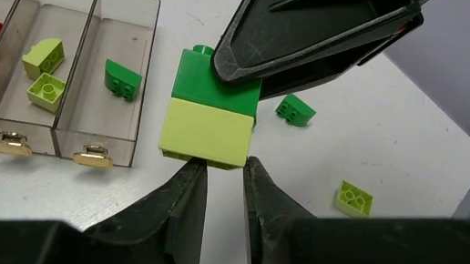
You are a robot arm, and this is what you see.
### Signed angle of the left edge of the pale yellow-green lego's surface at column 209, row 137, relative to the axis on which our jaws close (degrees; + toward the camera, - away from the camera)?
6

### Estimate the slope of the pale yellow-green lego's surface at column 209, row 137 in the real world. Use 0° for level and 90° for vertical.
23 degrees.

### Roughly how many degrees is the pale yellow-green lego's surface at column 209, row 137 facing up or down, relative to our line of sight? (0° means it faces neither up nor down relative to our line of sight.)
Up by 8 degrees.

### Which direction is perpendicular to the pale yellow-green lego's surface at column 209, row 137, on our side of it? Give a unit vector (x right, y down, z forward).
(0.10, -0.16, -0.98)

